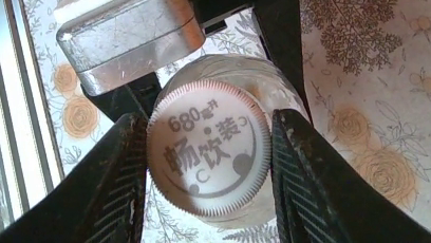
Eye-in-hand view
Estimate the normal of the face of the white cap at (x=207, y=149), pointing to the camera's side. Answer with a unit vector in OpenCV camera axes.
[-0.08, 0.12, -0.99]
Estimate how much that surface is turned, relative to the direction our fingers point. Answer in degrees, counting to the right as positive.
-7
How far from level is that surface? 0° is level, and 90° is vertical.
11°
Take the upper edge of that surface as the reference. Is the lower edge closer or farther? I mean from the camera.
Farther
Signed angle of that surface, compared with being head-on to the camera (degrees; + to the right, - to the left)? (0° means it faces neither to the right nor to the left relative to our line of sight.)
-6
